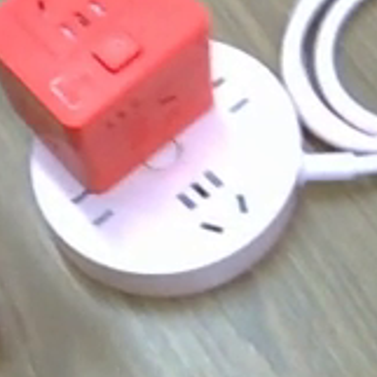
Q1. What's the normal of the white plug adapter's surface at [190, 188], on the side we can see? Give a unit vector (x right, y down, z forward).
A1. [-0.05, -0.39, -0.92]

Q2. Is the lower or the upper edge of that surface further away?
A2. Upper

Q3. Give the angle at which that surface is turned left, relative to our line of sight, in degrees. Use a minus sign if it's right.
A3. 3

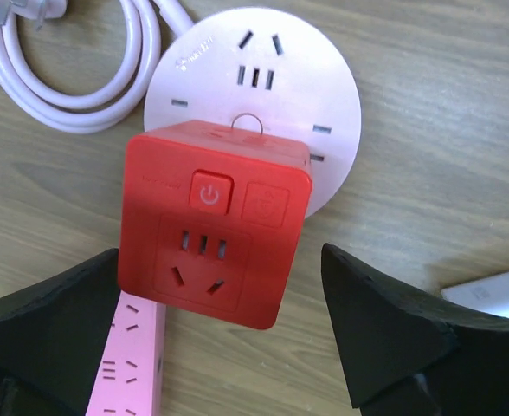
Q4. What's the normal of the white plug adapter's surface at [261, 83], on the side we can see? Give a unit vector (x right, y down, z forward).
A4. [-0.12, 0.31, -0.94]

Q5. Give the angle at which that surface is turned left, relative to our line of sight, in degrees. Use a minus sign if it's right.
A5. 6

